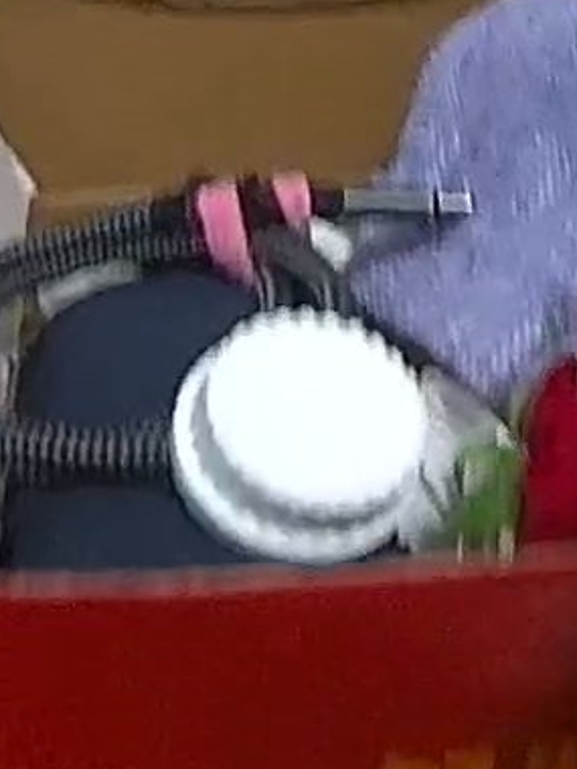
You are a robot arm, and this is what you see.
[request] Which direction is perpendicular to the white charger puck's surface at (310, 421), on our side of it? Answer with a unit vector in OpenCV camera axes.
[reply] (0.25, -0.52, -0.82)
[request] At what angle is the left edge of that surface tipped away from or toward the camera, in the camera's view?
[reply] 17° toward
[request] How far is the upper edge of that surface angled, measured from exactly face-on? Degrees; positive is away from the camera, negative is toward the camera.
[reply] 31
